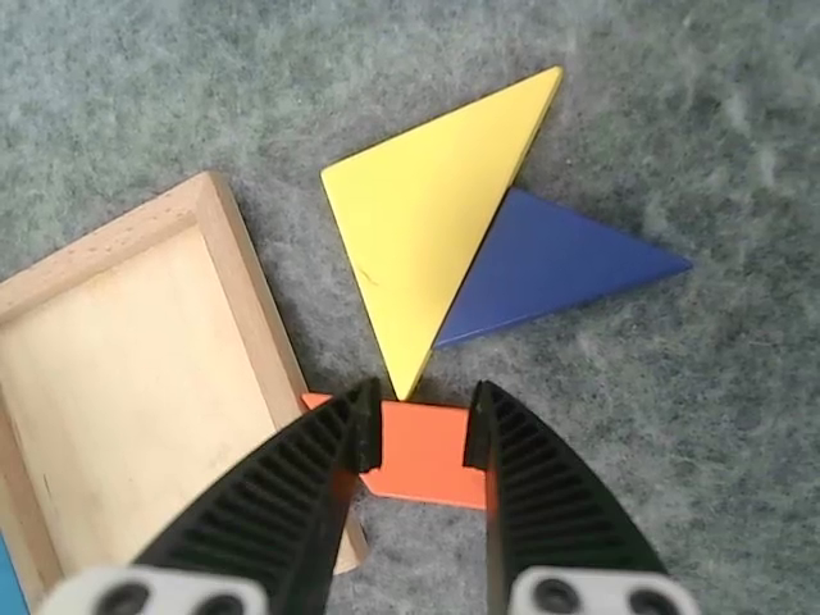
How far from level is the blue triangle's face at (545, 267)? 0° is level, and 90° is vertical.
2 deg
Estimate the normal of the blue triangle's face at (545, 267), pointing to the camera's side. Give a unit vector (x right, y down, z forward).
x=-0.30, y=0.03, z=-0.95
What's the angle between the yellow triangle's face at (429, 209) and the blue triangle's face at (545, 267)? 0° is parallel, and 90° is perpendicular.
3 deg
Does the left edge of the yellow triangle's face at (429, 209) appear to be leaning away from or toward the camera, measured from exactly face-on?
away
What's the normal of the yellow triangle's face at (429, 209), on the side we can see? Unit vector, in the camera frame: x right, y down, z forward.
x=-0.26, y=0.07, z=-0.96
